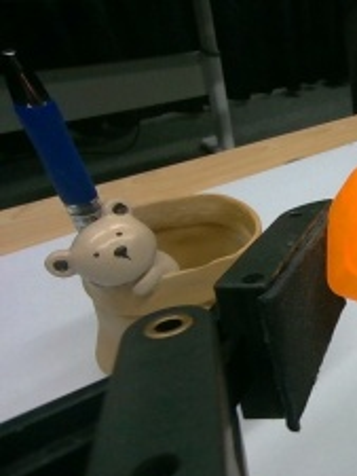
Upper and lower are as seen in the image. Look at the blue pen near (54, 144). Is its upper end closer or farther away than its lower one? Closer
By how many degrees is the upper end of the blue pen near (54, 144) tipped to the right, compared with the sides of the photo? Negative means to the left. -24
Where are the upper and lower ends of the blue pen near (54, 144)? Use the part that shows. (10, 49) and (90, 226)
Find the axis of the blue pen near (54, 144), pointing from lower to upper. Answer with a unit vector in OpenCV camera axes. (-0.21, -0.82, -0.53)
